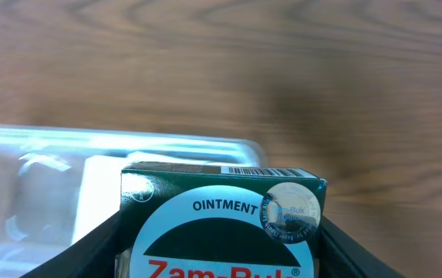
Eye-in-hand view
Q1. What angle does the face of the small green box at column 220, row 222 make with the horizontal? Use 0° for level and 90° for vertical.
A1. 17°

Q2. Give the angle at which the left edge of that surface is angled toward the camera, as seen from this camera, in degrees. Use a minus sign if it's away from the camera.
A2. -1

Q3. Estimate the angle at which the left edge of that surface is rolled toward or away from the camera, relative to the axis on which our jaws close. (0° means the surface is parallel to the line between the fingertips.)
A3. 1° away

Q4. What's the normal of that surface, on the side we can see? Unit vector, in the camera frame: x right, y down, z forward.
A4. [-0.02, 0.05, -1.00]

